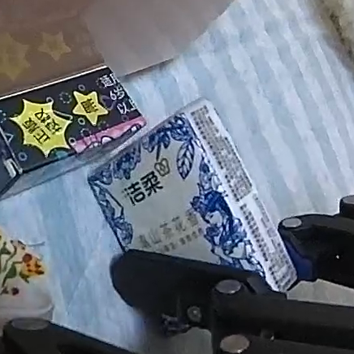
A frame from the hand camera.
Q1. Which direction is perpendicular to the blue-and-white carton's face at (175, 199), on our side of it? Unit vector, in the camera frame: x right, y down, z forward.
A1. (-0.51, 0.26, -0.82)

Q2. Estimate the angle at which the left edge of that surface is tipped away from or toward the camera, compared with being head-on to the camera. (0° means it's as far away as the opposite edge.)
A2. 33° away

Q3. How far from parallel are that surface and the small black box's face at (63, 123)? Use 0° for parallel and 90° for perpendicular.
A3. 78°

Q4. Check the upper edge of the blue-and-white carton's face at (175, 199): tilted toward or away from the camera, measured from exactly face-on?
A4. toward

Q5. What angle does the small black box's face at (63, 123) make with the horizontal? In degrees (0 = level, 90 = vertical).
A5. 4°

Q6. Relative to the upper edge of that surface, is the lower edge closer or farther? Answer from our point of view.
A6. closer

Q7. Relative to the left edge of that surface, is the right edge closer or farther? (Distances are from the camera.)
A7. farther

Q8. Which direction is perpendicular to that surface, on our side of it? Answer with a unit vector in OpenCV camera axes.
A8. (0.58, -0.37, -0.72)

